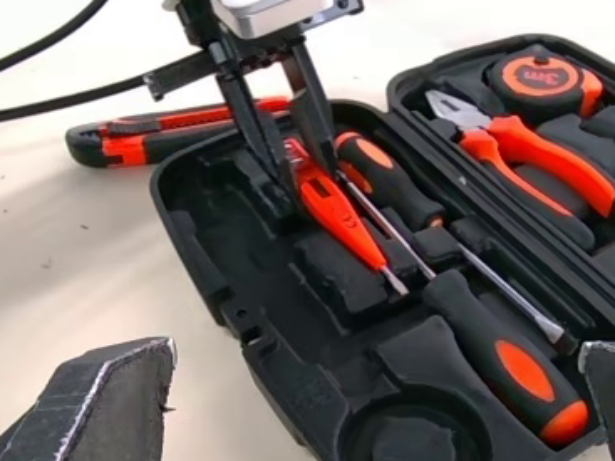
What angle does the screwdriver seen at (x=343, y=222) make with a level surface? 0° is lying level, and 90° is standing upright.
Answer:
1 deg
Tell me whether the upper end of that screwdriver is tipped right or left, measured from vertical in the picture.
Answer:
Left
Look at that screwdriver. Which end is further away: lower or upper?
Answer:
Upper
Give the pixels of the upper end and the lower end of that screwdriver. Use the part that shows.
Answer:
(x=281, y=144) and (x=403, y=296)
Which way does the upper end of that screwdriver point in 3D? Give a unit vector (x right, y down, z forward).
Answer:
[-0.45, -0.60, 0.66]
